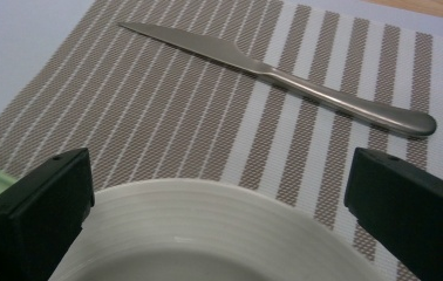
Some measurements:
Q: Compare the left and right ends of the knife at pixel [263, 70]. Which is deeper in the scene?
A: left
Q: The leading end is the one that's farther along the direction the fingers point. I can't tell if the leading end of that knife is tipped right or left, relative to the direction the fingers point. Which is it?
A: left
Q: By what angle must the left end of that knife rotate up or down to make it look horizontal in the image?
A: turn it down by 21 degrees
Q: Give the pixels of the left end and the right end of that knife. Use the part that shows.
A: [121, 16] and [431, 135]
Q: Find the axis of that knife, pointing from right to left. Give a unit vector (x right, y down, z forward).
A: [-0.89, -0.43, 0.15]
